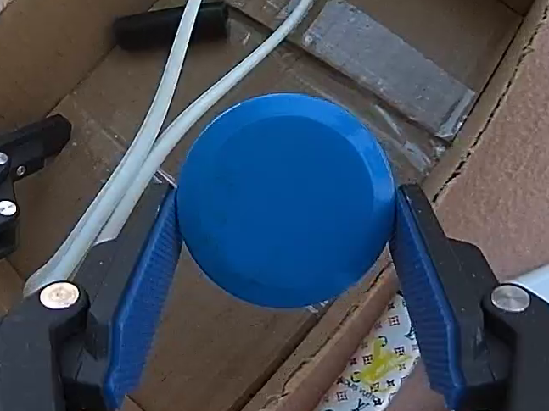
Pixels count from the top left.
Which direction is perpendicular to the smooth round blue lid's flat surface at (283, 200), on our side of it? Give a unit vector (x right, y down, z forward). [-0.04, 0.11, -0.99]
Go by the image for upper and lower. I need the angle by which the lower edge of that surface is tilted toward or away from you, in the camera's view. Away by 6°.
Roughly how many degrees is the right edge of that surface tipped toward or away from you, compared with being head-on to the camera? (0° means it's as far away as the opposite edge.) Toward by 1°.
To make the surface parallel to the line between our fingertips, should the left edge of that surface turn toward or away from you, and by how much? Turn it toward me by 2°.
